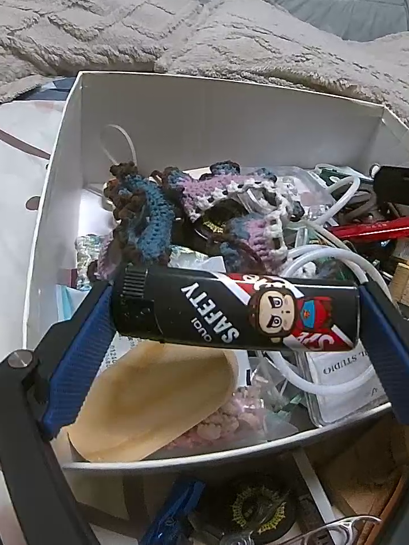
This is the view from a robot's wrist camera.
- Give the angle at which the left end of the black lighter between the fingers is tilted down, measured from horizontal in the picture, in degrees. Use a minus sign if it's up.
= -4
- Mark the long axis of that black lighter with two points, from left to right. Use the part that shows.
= (x=109, y=298) and (x=360, y=318)
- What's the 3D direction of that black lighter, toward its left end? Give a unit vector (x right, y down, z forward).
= (-0.99, -0.09, 0.10)
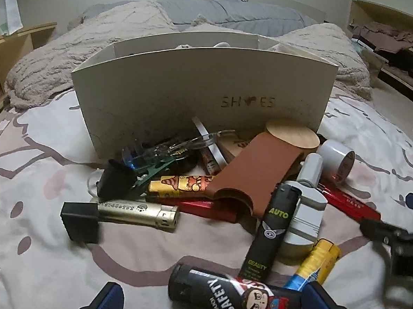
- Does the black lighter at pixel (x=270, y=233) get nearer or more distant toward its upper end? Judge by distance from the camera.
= more distant
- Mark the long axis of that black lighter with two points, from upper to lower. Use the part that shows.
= (x=290, y=185) and (x=249, y=281)
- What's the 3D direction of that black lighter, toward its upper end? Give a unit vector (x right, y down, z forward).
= (0.45, -0.78, 0.44)
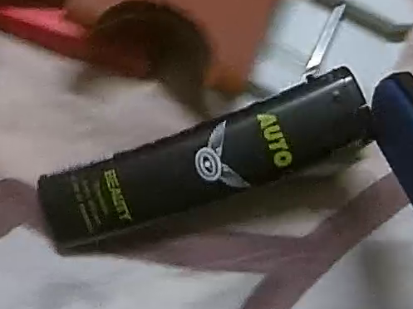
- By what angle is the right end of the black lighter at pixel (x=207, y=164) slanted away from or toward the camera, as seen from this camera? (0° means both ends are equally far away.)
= toward by 4°
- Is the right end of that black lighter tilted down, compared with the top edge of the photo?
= no
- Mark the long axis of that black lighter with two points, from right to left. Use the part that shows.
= (x=363, y=96) and (x=45, y=217)
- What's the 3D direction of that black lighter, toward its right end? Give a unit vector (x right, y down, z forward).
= (0.93, -0.36, -0.05)
